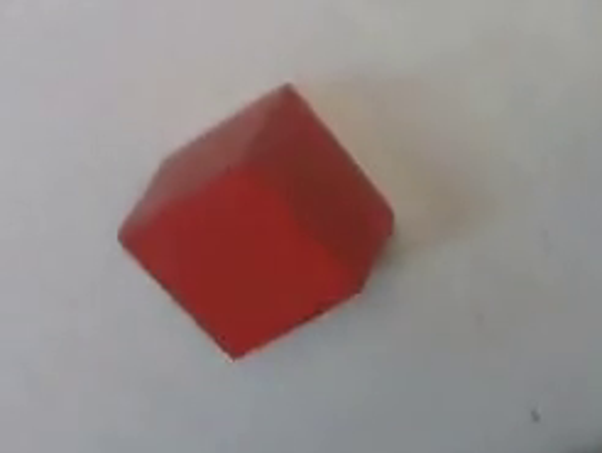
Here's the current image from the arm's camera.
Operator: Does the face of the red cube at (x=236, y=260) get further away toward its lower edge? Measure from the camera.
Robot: yes
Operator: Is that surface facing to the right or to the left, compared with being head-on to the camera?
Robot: to the left
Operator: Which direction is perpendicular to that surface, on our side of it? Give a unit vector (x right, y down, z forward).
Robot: [-0.24, 0.50, -0.83]
